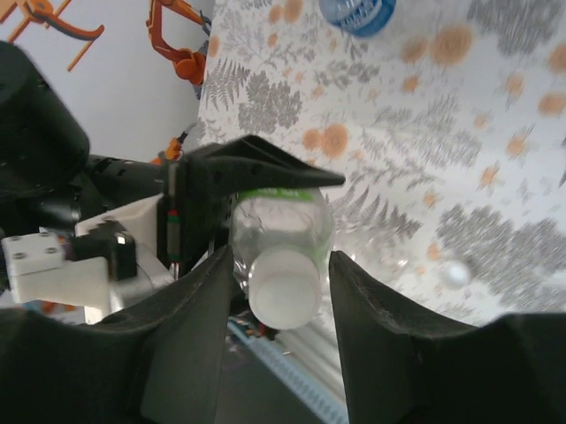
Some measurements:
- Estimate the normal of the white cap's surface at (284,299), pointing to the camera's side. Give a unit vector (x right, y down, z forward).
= [0.01, 0.28, -0.96]
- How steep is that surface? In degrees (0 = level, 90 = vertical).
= 48 degrees
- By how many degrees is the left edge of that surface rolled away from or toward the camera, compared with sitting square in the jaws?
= 1 degree toward
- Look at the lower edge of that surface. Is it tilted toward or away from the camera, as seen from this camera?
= Away
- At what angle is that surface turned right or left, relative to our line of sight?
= 1 degree right
